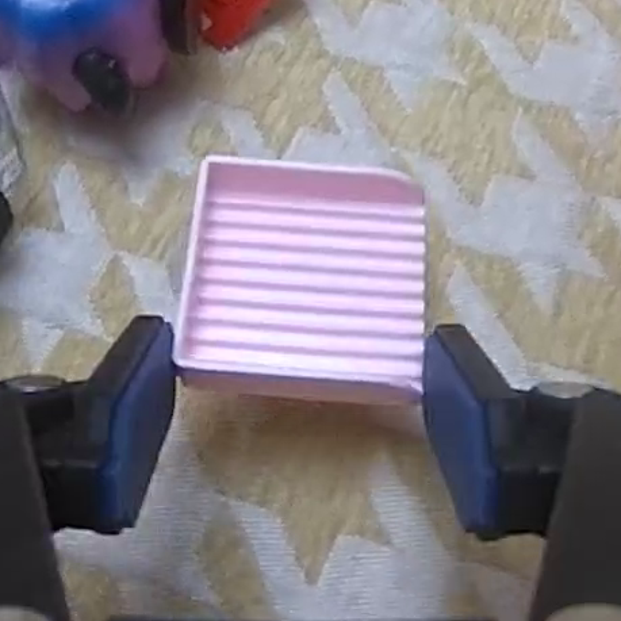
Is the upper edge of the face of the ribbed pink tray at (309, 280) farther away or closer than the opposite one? farther away
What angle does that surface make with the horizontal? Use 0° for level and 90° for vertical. 8 degrees
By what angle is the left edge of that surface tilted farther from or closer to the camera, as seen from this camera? 6 degrees closer to the camera
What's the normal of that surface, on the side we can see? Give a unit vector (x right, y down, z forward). (0.10, -0.42, -0.90)
